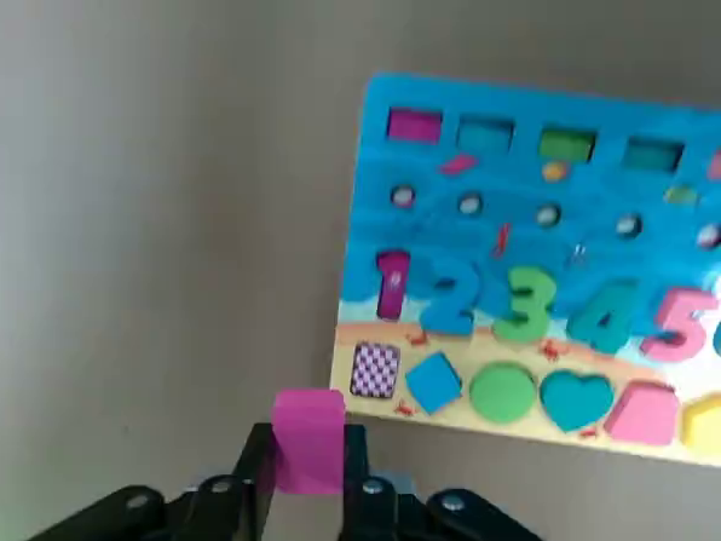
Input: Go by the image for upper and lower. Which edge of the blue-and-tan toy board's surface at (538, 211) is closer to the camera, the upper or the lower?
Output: upper
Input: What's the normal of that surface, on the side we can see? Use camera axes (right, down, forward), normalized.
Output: [-0.04, 0.25, -0.97]
